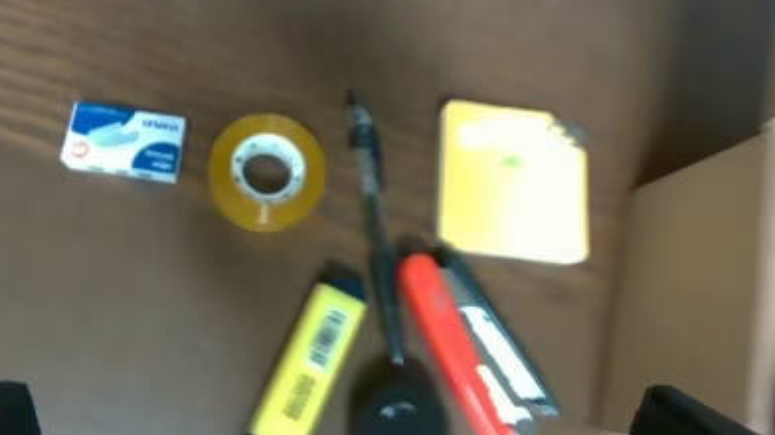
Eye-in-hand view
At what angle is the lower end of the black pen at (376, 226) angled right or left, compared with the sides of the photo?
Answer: Right by 8°
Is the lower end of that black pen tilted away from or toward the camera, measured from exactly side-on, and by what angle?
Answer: Toward by 9°
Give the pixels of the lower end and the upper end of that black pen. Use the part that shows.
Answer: (395, 365) and (357, 90)
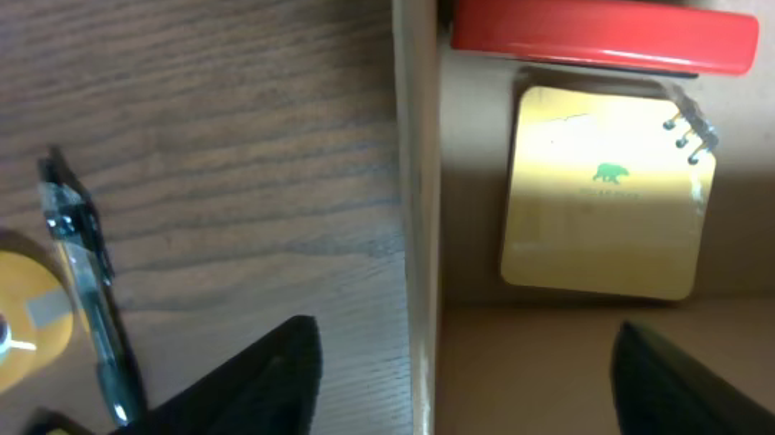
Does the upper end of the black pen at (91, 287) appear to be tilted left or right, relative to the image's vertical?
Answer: Left
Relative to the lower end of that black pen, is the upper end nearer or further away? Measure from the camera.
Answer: Nearer
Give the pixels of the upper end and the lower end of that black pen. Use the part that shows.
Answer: (51, 152) and (131, 422)
